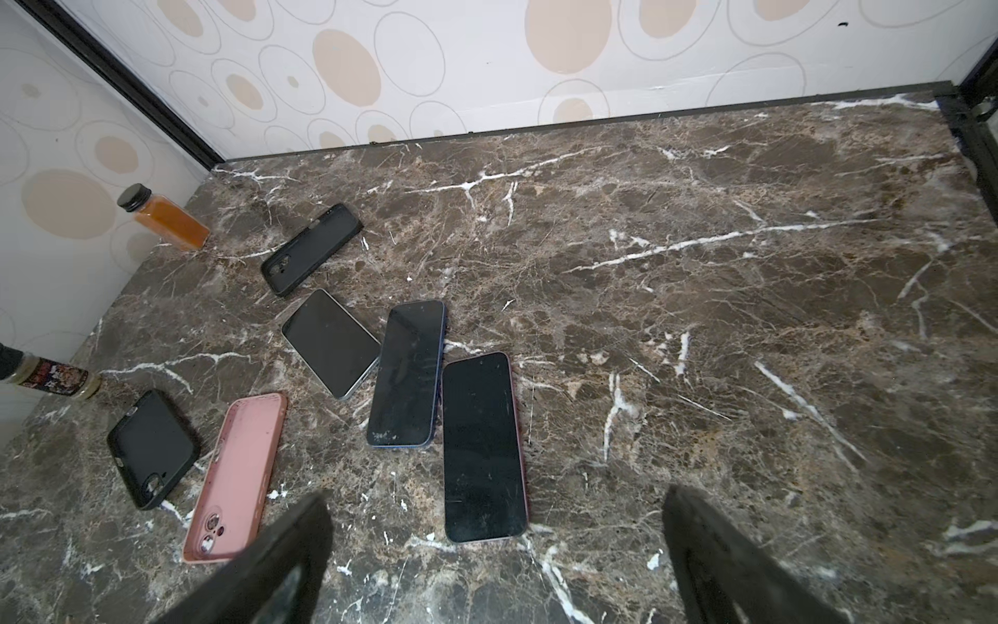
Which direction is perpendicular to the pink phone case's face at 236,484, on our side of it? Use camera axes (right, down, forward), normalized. x=-0.27, y=-0.46, z=-0.84
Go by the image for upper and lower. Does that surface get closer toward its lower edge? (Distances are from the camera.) Yep.
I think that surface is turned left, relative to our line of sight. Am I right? Yep.
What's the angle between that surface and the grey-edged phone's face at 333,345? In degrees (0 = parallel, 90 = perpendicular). 2°.
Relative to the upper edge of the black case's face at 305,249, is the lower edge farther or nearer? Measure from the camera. Nearer.
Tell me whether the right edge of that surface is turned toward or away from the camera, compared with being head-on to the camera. Toward.
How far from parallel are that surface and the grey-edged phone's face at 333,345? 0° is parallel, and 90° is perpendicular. 1°.
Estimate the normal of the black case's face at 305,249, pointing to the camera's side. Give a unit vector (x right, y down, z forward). x=-0.26, y=-0.46, z=-0.85
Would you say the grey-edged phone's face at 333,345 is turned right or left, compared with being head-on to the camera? Left.
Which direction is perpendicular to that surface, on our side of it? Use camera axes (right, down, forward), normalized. x=-0.25, y=-0.45, z=-0.86
